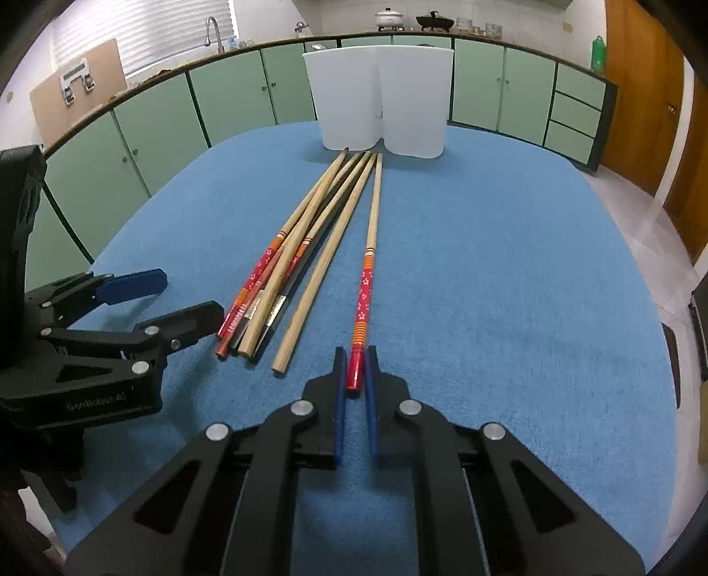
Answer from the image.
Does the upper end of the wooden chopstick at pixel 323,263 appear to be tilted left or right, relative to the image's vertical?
right
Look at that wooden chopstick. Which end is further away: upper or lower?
the upper end
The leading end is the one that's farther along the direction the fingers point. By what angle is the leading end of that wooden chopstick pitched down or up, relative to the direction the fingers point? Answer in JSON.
{"direction": "up", "degrees": 39}
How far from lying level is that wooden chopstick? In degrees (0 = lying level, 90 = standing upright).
1 deg
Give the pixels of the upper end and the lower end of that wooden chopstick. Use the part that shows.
374,156 and 276,373
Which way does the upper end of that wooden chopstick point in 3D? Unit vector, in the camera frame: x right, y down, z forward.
[0.26, -0.77, 0.58]
